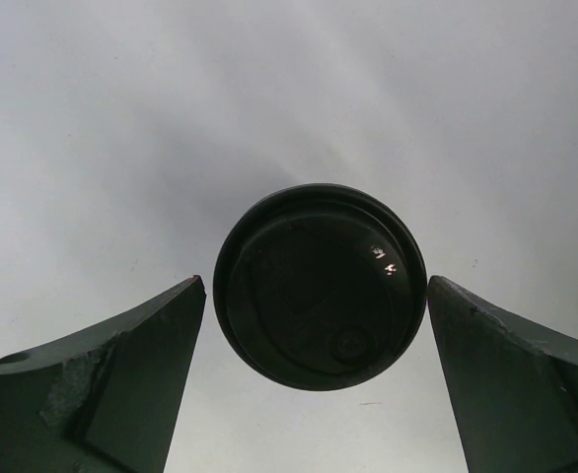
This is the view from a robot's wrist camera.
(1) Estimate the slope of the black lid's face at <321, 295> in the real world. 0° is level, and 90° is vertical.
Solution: 2°
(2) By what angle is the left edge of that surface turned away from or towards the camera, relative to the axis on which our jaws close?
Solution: away from the camera by 1°
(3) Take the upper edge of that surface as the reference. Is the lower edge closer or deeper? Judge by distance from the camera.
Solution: deeper
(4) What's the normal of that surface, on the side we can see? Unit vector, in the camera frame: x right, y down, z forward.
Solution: [-0.09, 0.20, -0.98]
